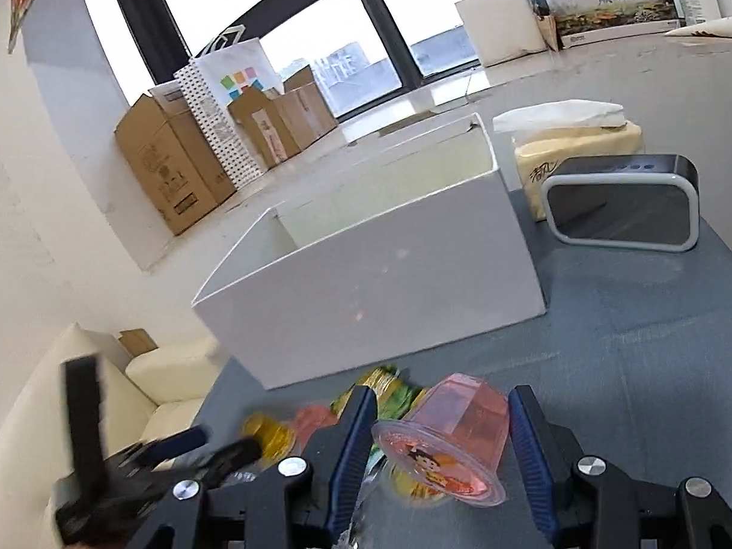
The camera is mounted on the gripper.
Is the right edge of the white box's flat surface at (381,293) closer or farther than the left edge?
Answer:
closer
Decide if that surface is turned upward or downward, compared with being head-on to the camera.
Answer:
down
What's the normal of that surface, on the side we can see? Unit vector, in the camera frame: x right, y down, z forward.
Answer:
(-0.17, 0.57, -0.80)
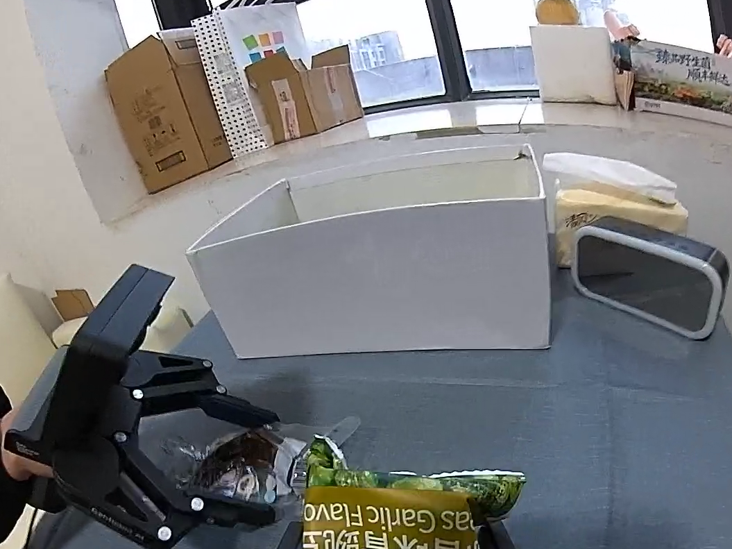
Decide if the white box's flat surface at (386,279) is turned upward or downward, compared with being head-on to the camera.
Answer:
down
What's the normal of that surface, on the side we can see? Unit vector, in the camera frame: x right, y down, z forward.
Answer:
(-0.26, 0.48, -0.84)
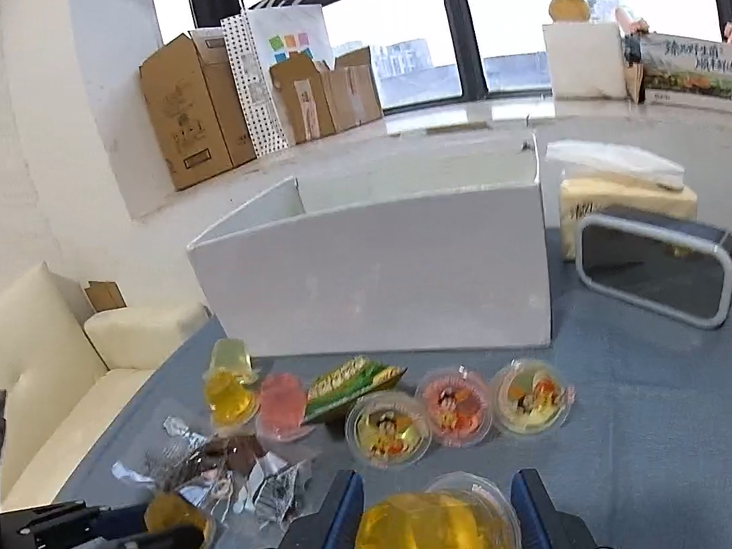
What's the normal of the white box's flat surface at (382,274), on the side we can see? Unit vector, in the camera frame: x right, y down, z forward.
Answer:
(-0.31, 0.48, -0.82)
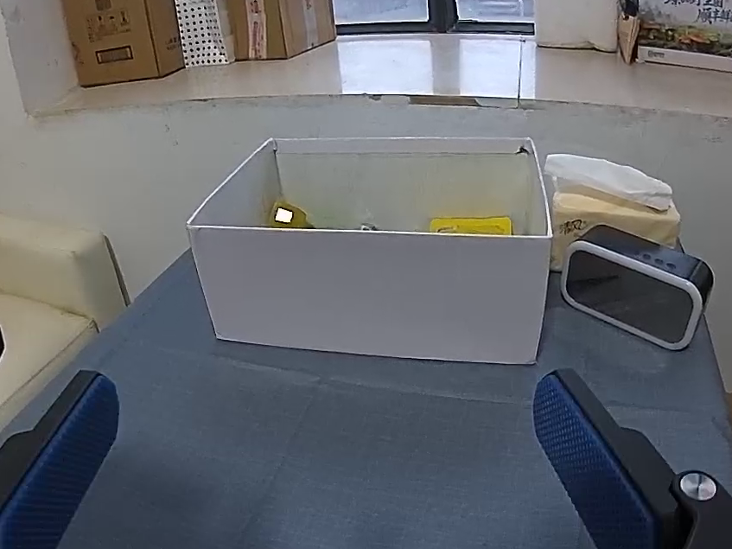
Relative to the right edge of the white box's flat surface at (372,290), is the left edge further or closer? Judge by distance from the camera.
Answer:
further
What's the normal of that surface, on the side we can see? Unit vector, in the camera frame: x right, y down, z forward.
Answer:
(-0.19, 0.57, -0.80)
